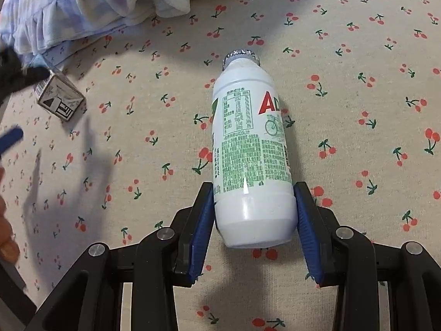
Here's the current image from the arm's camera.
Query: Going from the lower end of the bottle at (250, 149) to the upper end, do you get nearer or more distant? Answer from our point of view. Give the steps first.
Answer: Ends: upper (243, 49); lower (258, 249)
Axis, lower to upper (right, down, forward): (-0.01, -0.94, 0.35)
Result: More distant
